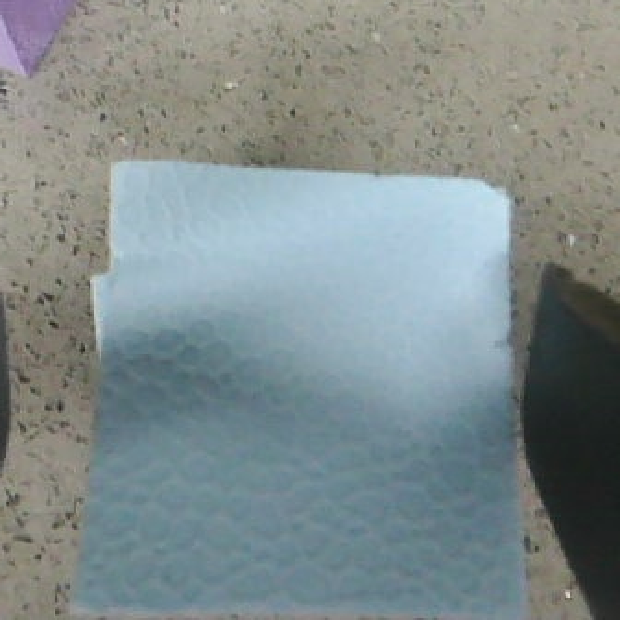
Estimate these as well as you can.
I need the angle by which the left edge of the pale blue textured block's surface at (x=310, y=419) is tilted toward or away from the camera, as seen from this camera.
Toward the camera by 4 deg.

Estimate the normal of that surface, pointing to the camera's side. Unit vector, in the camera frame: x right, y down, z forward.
x=0.07, y=-0.20, z=-0.98

